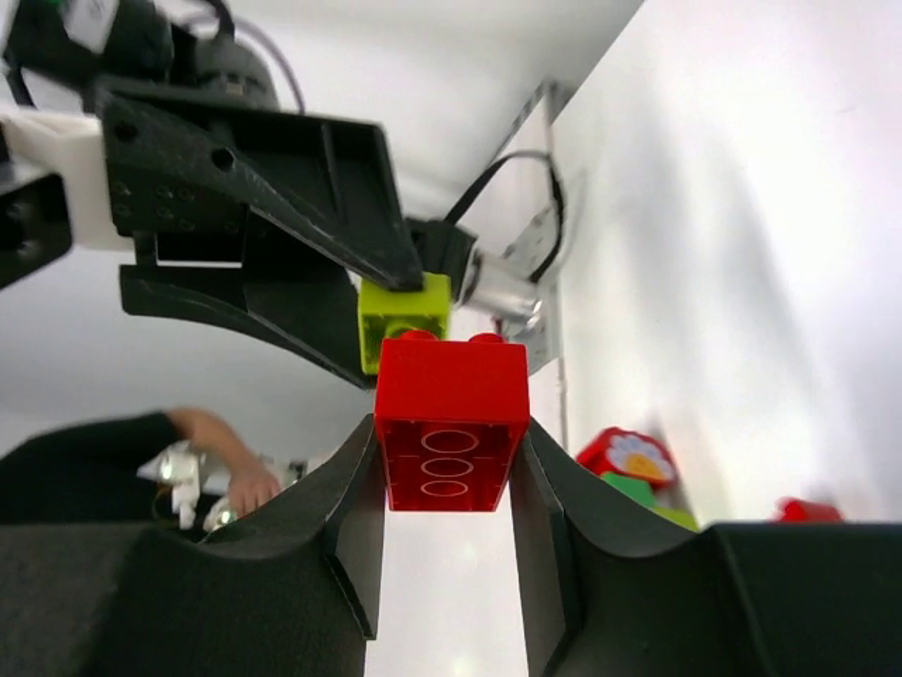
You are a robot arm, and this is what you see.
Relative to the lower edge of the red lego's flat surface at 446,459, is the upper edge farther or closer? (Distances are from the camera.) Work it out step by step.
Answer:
Normal (right, down, forward): (-0.02, 0.82, -0.57)
Result: Closer
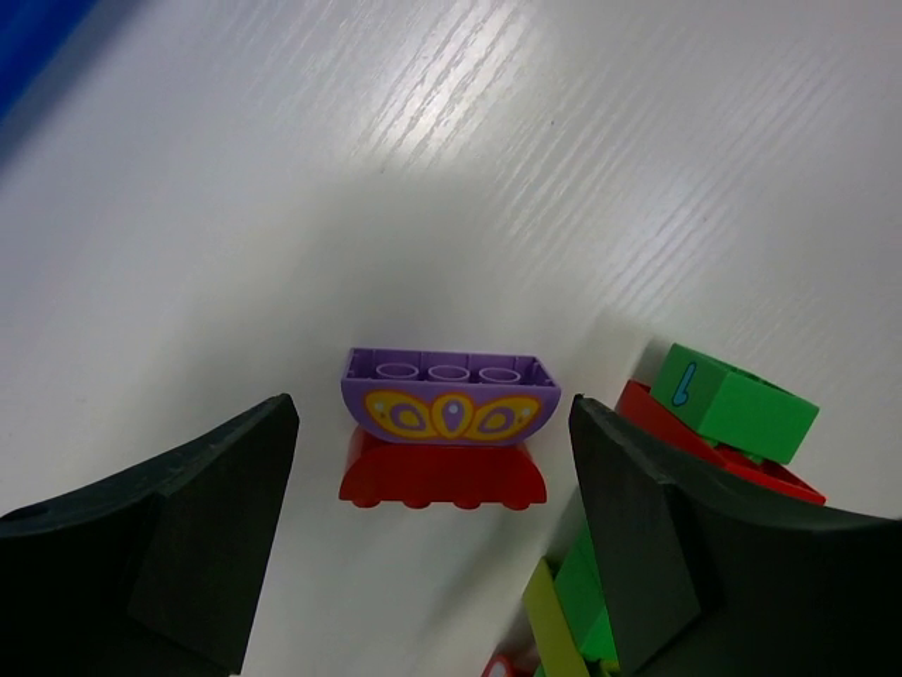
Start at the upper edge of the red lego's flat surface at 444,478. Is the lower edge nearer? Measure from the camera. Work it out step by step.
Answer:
Normal (right, down, forward): (0.06, 0.20, -0.98)
Result: No
